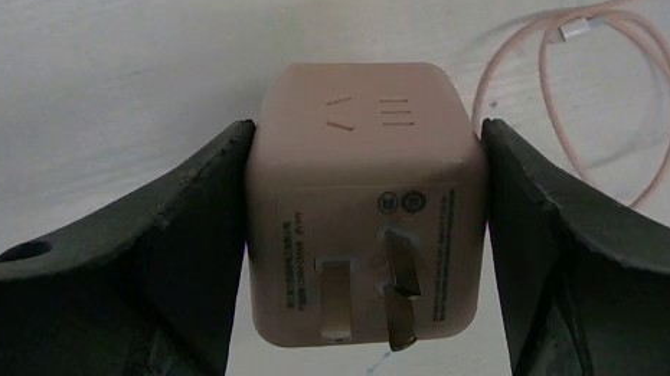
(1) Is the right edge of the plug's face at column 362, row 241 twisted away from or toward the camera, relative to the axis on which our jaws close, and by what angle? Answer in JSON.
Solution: {"direction": "away", "degrees": 6}
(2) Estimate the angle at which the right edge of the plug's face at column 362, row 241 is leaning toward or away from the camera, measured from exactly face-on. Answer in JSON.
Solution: {"direction": "away", "degrees": 3}
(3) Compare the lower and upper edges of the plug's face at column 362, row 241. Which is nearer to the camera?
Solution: The upper edge.
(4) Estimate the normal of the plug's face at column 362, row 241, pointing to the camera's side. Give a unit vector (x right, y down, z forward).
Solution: (0.00, 0.53, -0.85)
